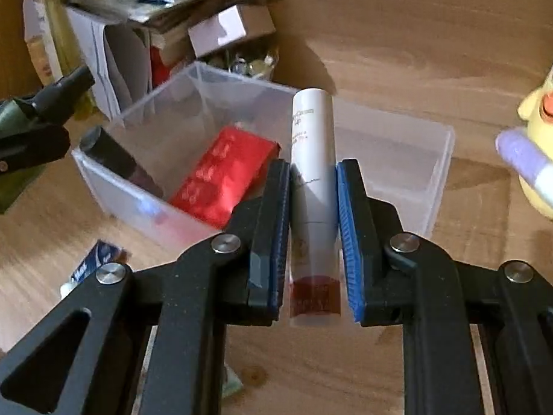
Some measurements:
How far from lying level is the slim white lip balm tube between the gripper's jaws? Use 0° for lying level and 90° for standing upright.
21°
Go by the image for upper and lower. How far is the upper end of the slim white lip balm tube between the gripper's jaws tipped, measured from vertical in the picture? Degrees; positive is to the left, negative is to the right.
1
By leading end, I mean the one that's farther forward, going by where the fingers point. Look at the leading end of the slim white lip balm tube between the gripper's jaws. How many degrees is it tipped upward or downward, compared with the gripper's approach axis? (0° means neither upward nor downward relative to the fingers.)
37° up
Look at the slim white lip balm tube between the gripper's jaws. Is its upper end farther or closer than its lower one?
farther
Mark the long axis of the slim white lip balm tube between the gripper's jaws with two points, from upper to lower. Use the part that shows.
312,88 and 317,322
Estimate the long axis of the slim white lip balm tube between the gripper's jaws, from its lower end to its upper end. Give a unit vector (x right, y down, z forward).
x=0.03, y=-0.95, z=0.32
